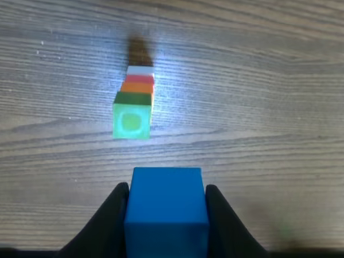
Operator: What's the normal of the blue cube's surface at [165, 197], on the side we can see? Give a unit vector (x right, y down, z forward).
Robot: (0.03, -0.83, -0.55)
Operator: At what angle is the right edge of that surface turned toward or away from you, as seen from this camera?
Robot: 1 degree away.
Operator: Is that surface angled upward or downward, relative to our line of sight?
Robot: Up.
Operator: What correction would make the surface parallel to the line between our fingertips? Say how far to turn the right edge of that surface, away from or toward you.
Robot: 0 degrees.
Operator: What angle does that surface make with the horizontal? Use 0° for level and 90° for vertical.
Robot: 83 degrees.
